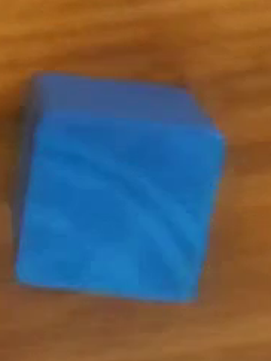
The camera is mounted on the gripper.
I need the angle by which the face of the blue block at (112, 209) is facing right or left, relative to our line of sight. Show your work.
Normal (right, down, forward): (0.08, 0.28, -0.96)
Result: Right by 4 degrees.
